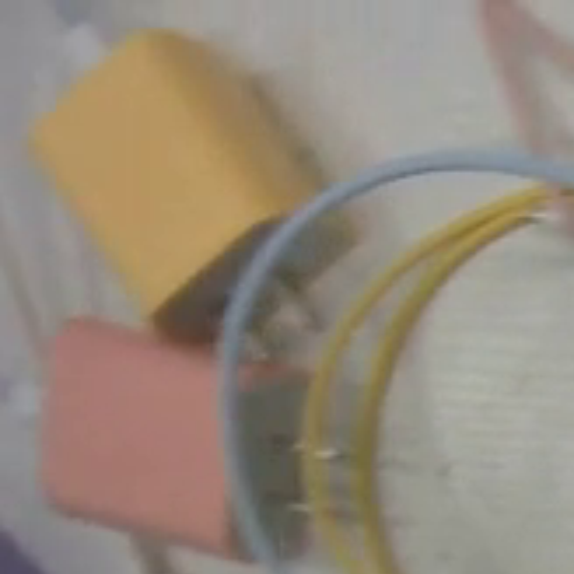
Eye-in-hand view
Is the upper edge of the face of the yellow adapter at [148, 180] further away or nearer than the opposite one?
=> Further away
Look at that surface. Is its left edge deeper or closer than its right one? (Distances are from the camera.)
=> Deeper
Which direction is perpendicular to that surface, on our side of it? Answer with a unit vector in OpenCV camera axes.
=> (-0.61, -0.15, -0.78)
